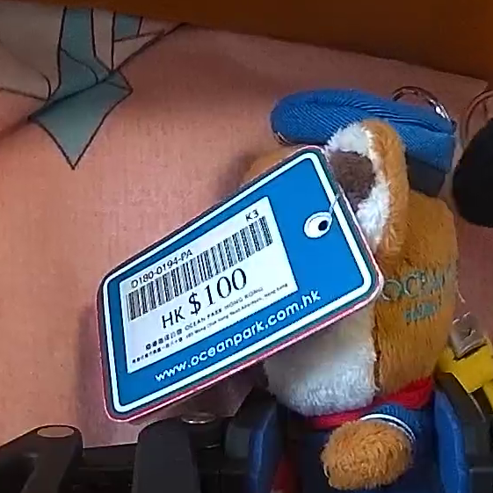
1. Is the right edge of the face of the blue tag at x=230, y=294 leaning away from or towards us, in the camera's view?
towards us
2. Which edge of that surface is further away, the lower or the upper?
the upper edge
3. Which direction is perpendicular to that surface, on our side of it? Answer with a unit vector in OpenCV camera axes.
[-0.52, -0.41, -0.75]
